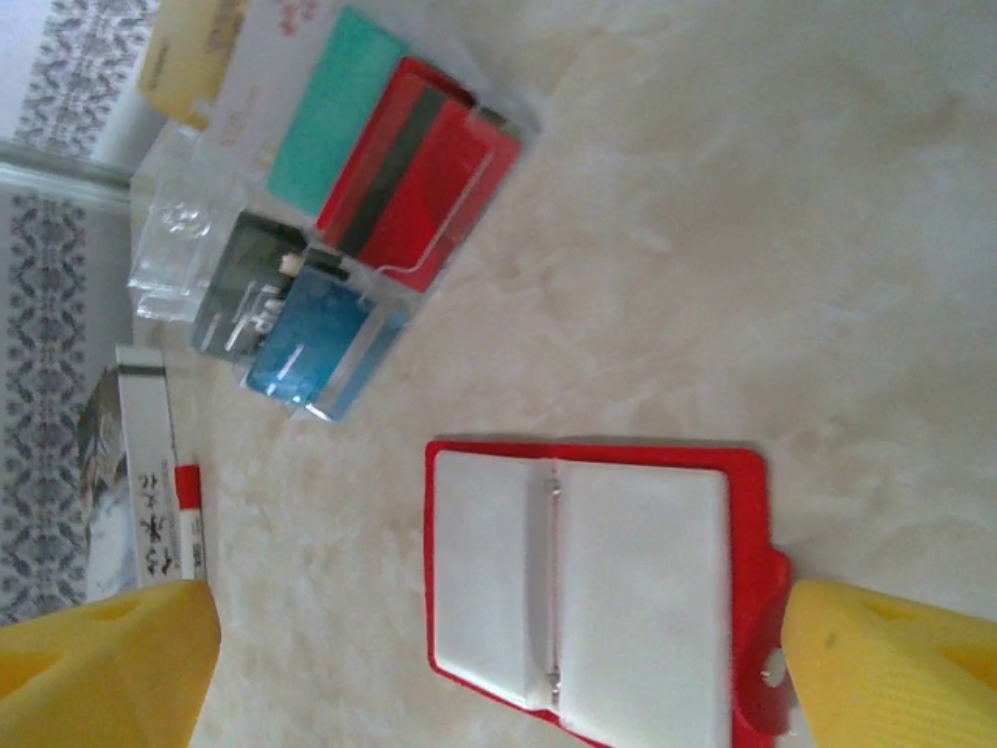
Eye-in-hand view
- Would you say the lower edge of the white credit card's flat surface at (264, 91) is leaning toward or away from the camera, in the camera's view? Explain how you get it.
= Normal (right, down, forward): (-0.01, 0.61, -0.80)
Result: Away from the camera
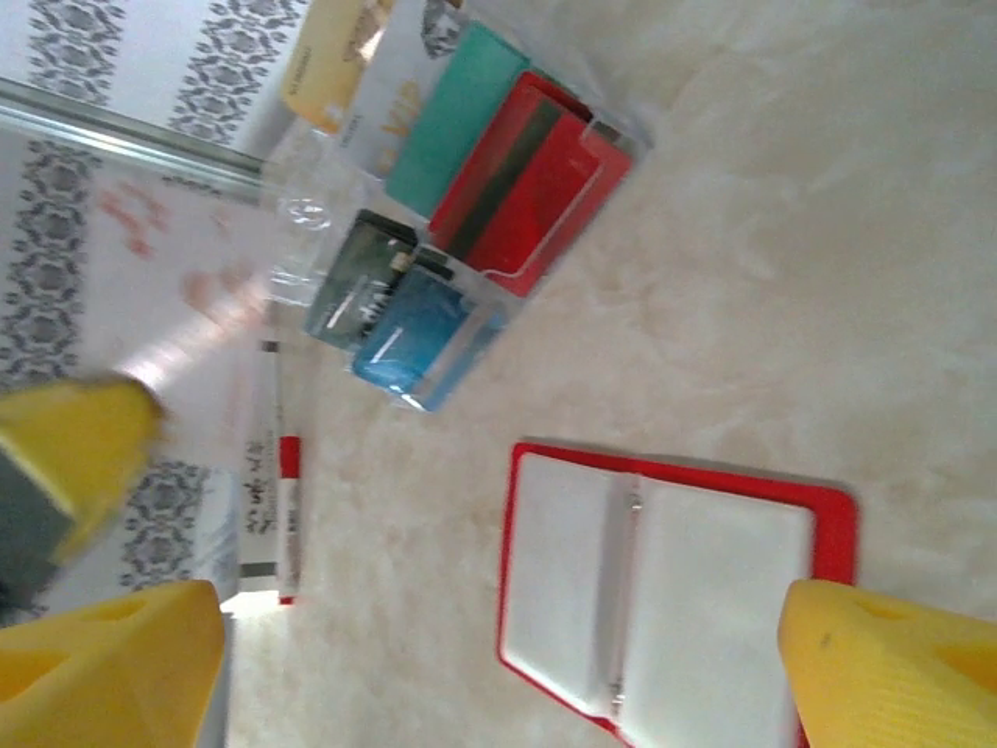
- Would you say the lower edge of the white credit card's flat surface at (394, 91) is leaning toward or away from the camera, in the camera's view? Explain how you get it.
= Normal (right, down, forward): (-0.18, 0.60, -0.78)
Result: Away from the camera
